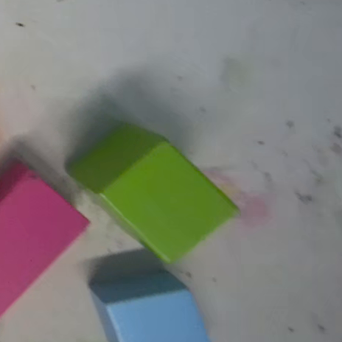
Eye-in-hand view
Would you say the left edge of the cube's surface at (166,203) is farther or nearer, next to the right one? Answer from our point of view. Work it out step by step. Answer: Normal (right, down, forward): x=0.43, y=0.20, z=-0.88
Result: Nearer
